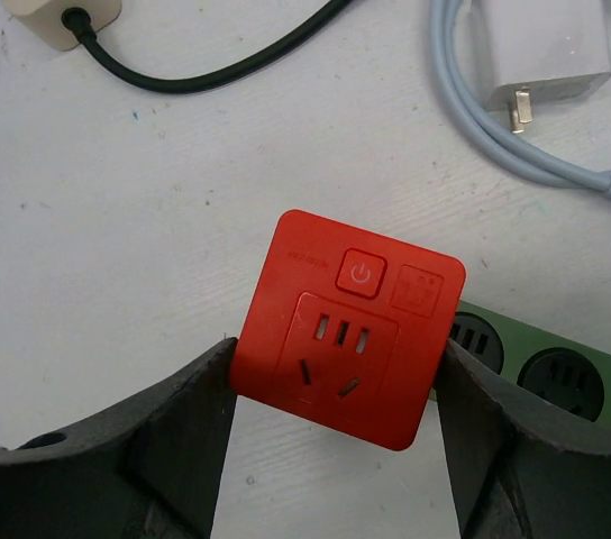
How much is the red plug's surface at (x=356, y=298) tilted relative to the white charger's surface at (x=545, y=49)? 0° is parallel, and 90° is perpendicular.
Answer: 2 deg
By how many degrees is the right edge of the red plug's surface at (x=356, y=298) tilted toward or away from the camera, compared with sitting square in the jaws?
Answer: 4 deg toward
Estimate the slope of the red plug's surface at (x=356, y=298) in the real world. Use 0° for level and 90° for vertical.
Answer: 1 deg
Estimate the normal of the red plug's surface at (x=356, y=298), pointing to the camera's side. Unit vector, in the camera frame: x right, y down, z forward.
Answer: [-0.18, -0.09, -0.98]
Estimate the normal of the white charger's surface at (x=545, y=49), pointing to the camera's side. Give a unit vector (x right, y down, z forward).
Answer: [-0.19, -0.05, -0.98]
